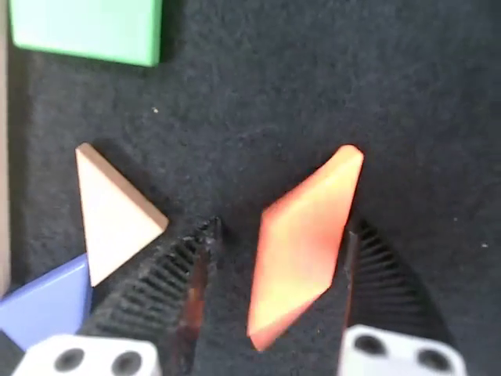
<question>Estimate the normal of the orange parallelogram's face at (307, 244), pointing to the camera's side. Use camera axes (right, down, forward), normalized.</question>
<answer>[0.13, 0.36, -0.92]</answer>
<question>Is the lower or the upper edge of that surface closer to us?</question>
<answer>The upper edge.</answer>
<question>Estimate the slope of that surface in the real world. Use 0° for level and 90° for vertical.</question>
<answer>8°.</answer>
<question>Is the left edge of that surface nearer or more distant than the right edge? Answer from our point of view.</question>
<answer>Nearer.</answer>
